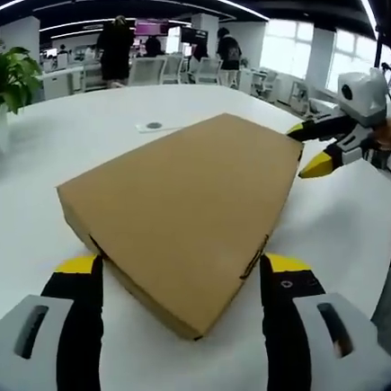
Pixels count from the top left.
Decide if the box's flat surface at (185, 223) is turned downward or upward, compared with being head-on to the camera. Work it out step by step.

Normal (right, down, forward): (0.14, -0.71, -0.69)
Result: Up

